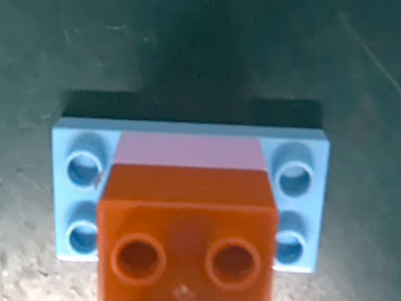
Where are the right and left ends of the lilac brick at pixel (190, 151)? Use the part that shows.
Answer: (268, 155) and (112, 147)
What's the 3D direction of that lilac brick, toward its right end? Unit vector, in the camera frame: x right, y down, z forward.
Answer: x=0.99, y=0.05, z=0.15
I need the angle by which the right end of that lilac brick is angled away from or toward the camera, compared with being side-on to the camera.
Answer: 8 deg away
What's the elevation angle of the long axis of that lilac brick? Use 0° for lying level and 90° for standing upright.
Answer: 5 deg
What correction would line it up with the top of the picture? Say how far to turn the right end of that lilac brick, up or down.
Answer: turn it 3 deg up
